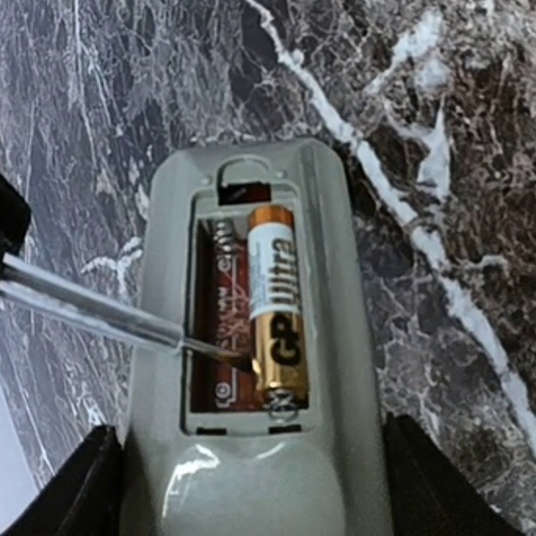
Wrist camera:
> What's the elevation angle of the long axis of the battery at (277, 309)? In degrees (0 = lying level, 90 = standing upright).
28°
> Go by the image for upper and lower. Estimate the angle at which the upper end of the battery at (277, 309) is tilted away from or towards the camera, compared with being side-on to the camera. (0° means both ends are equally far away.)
24° away from the camera
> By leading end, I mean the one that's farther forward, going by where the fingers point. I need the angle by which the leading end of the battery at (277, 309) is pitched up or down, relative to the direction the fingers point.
27° up
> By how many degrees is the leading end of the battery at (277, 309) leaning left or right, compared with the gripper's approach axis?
1° left
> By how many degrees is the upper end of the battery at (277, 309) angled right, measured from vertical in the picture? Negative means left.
-4
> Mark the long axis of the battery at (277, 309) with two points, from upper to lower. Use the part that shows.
(270, 204) and (284, 415)
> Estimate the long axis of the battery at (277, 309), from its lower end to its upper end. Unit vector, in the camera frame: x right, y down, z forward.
[-0.05, -0.89, 0.46]
